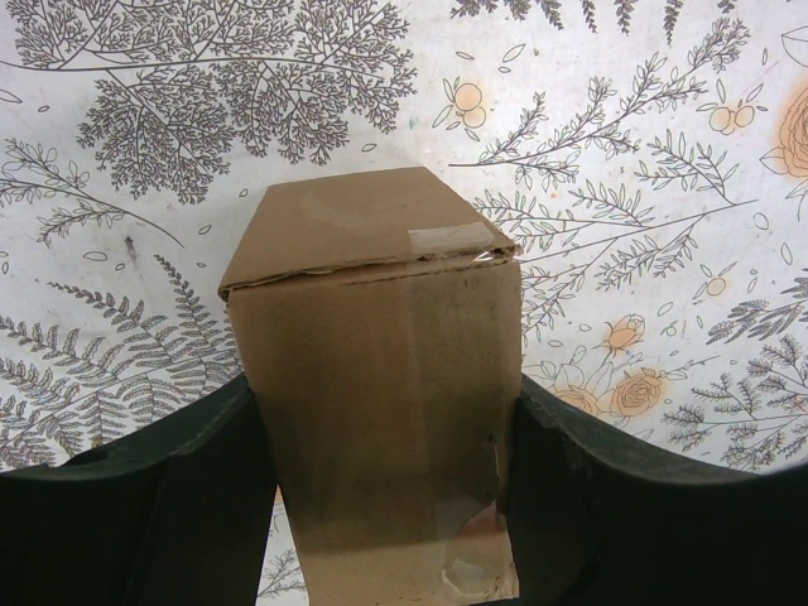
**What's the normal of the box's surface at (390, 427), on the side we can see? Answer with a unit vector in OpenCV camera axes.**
(0.08, 0.37, -0.93)

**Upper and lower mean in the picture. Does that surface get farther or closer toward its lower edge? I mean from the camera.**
farther

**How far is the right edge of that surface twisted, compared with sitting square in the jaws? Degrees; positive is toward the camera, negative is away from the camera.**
-4

